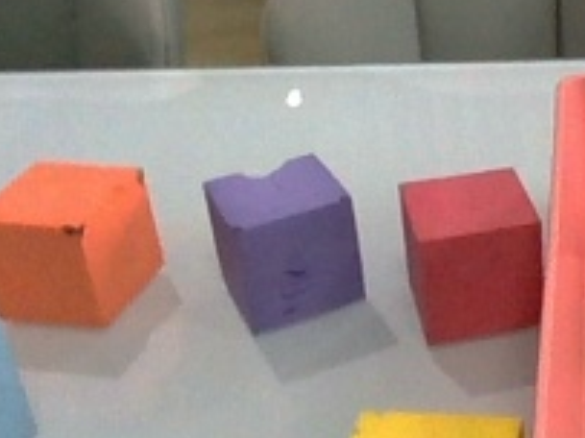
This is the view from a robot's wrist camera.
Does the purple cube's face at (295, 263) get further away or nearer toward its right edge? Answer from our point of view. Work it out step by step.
Normal (right, down, forward): [0.29, 0.46, -0.84]
Result: Further away.
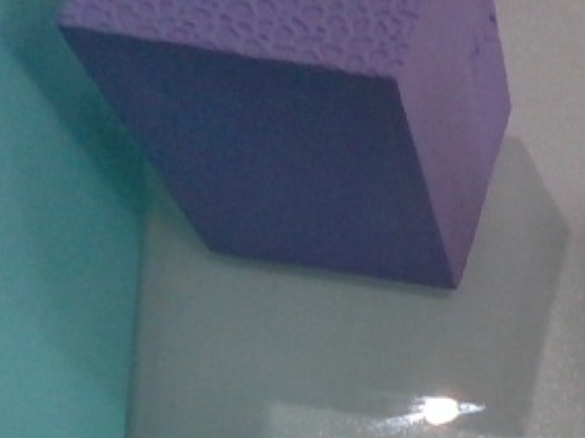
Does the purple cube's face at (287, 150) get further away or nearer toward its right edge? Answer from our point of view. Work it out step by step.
Normal (right, down, forward): [-0.31, 0.79, -0.53]
Result: Nearer.
